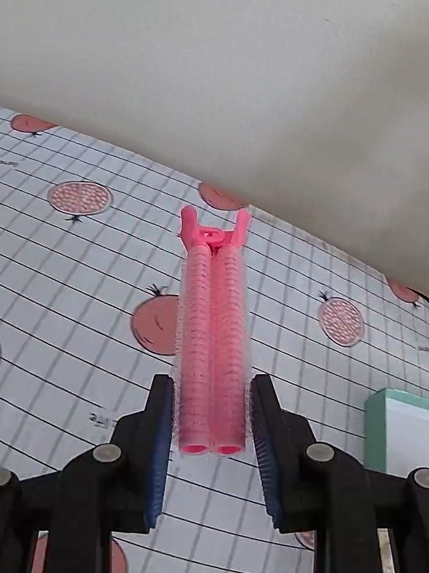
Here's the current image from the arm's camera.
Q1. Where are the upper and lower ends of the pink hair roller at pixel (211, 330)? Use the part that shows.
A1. (214, 205) and (208, 455)

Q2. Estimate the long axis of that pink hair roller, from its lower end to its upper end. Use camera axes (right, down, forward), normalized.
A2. x=0.02, y=-0.78, z=0.62

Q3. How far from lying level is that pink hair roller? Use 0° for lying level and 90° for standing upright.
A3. 1°

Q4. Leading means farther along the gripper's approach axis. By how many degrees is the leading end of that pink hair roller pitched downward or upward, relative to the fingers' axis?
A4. Up by 37°

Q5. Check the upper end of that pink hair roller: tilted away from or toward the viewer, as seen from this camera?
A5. Away

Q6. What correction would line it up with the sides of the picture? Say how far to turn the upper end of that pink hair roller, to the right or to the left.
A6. Turn it left by 2°

